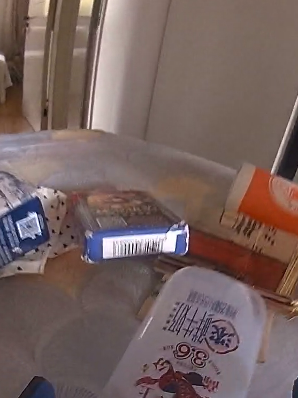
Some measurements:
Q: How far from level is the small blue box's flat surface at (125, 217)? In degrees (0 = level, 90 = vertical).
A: 9°
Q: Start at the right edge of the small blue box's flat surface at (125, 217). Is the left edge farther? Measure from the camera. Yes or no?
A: No
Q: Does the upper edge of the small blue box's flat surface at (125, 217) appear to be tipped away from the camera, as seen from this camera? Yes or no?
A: Yes
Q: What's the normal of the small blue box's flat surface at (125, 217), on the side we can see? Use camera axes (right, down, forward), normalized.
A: x=0.11, y=-0.92, z=-0.38
